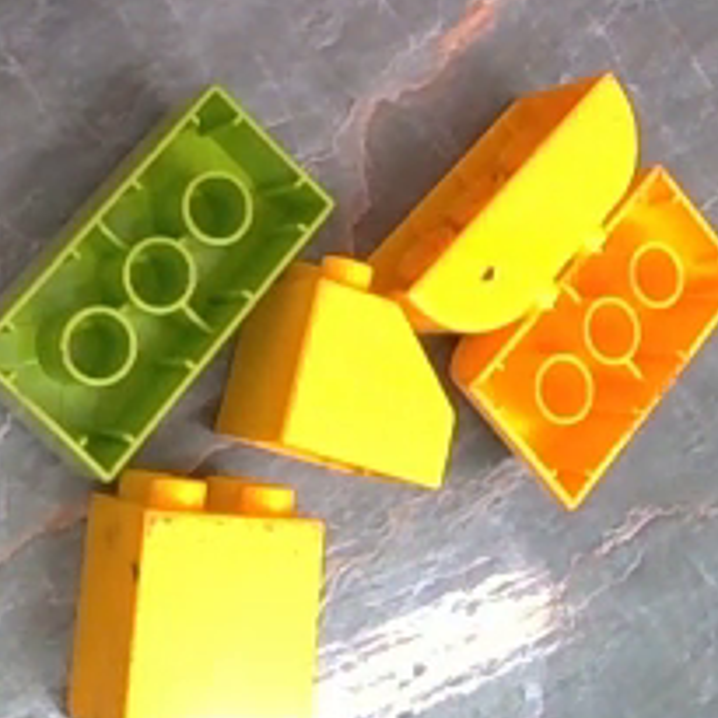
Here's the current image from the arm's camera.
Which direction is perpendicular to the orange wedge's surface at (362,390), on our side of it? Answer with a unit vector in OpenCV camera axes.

x=0.42, y=0.04, z=-0.91

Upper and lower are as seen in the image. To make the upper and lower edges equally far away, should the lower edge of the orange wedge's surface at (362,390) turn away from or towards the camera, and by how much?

turn it towards the camera by 4 degrees

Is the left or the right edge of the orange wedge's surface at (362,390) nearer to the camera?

left

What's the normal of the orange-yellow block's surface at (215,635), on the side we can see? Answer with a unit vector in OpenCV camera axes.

x=0.42, y=0.01, z=-0.91

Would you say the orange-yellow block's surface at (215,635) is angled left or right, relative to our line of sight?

right

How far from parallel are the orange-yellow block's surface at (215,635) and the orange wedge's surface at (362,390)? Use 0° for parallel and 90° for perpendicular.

2 degrees

